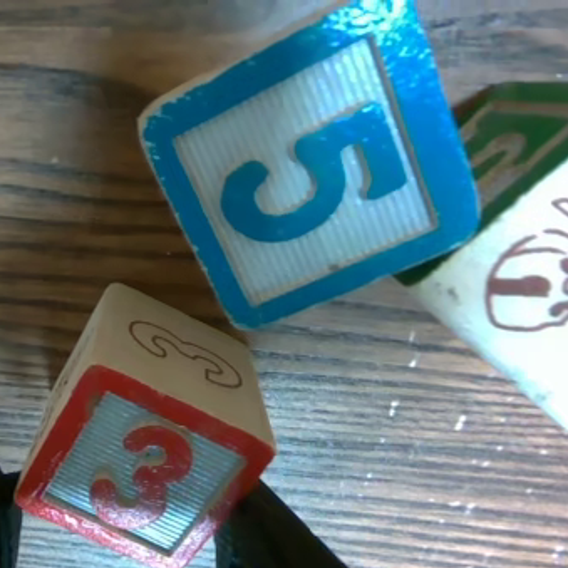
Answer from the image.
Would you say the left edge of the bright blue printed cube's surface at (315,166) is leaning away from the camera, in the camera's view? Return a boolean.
False
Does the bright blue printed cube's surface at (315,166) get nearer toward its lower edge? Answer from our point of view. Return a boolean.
False
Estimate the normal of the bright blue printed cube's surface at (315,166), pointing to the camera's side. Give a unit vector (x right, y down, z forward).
[0.15, 0.34, -0.93]
